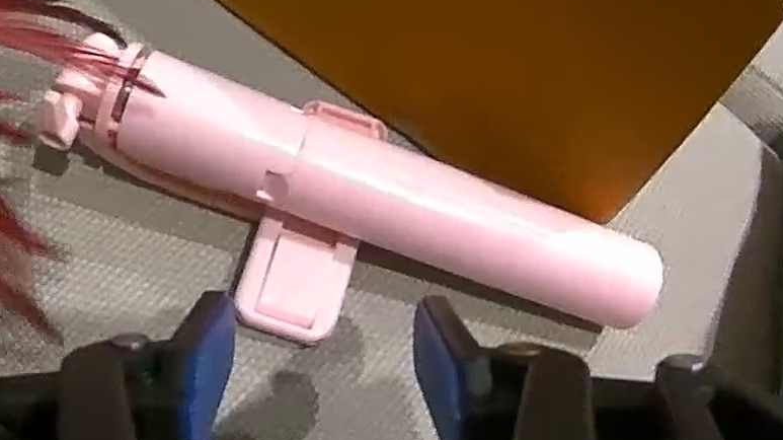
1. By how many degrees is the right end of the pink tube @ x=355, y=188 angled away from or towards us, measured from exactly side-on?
away by 7 degrees
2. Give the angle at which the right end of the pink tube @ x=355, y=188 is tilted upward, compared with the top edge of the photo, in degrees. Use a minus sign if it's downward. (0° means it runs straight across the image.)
-20
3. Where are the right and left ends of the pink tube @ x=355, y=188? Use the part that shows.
x=657, y=296 and x=54, y=75
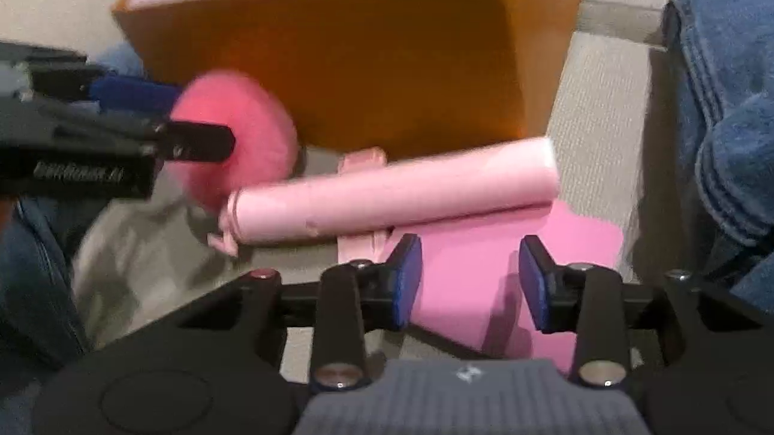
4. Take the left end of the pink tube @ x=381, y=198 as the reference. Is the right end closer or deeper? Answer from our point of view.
closer
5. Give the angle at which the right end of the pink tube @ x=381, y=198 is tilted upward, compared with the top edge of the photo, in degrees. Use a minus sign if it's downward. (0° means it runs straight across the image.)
9
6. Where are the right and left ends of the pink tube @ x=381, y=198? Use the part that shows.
x=556, y=167 and x=207, y=224
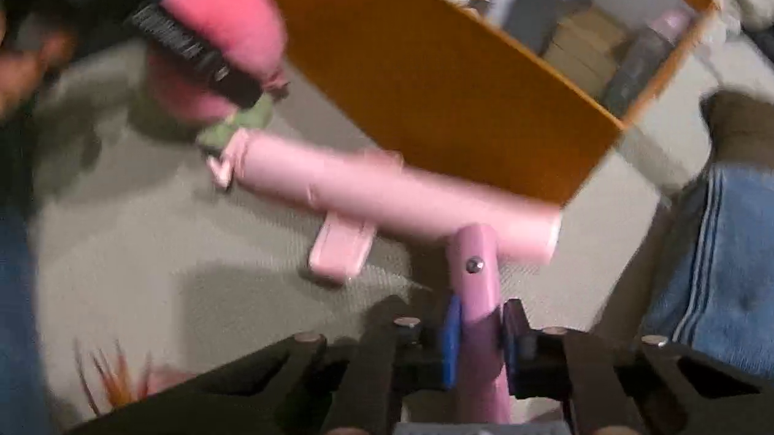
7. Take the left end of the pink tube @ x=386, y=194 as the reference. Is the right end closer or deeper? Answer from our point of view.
closer
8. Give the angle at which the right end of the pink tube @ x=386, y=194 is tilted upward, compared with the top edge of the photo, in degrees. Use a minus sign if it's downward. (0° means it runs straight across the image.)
-13
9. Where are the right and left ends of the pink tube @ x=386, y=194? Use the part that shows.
x=558, y=234 and x=215, y=152
